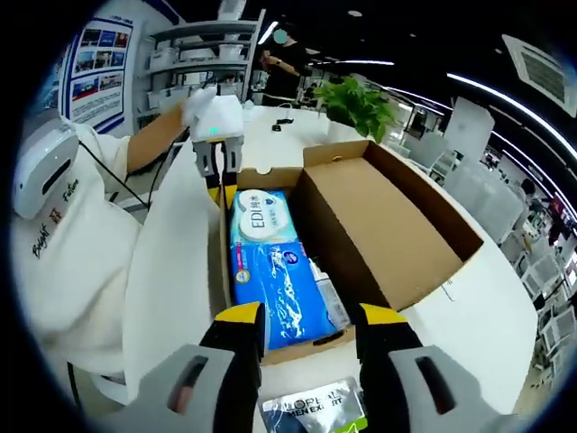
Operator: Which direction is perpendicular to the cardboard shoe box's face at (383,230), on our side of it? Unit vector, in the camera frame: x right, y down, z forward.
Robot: x=-0.09, y=-0.71, z=-0.70
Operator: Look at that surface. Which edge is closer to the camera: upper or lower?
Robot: lower
